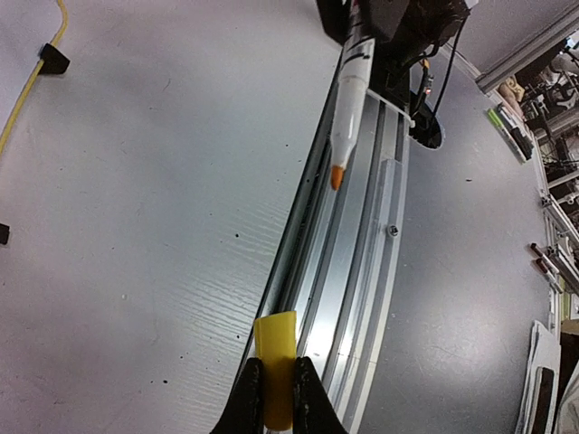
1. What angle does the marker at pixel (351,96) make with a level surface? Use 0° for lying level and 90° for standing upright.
21°
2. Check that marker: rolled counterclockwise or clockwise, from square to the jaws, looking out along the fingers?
CW
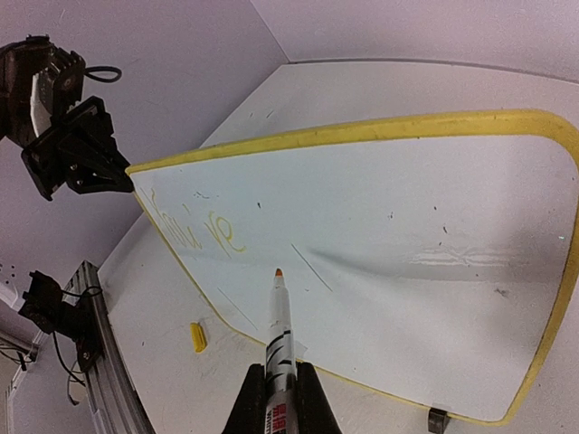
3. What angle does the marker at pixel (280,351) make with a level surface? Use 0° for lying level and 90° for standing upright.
23°
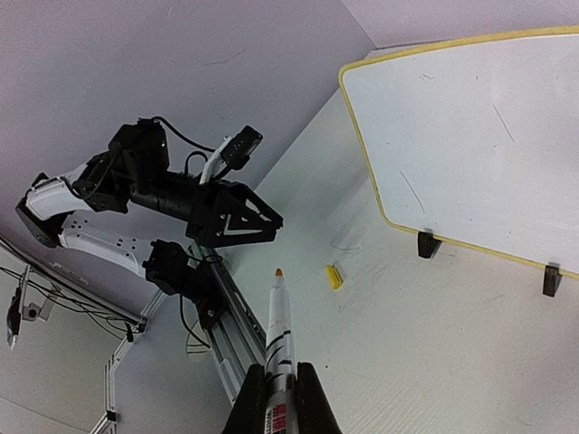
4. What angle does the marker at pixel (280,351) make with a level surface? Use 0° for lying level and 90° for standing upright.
12°
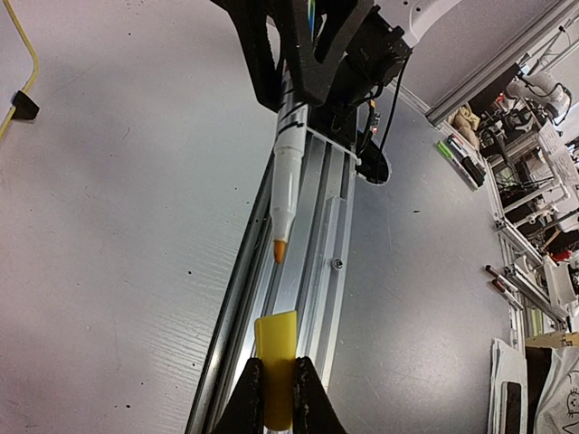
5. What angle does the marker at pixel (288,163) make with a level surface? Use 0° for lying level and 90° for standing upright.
19°
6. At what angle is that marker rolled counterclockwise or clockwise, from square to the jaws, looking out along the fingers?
CW by 7°
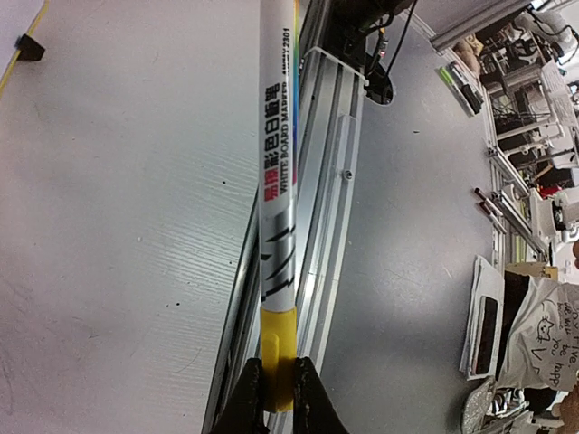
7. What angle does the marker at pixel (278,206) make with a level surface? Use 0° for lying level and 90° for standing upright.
16°
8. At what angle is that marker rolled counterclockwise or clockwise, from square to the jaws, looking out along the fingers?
CW by 1°
